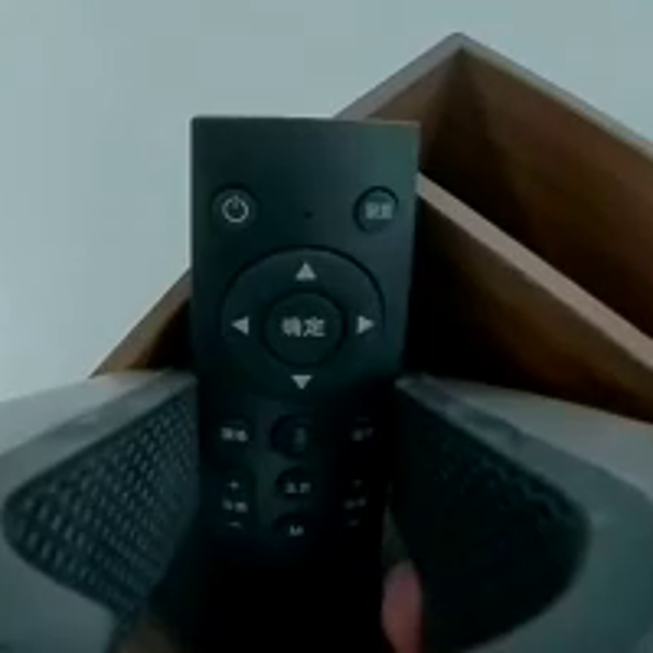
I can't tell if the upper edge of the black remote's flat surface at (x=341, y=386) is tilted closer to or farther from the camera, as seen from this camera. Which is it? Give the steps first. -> Normal (right, down, forward): (0.03, 0.39, -0.92)
Result: closer
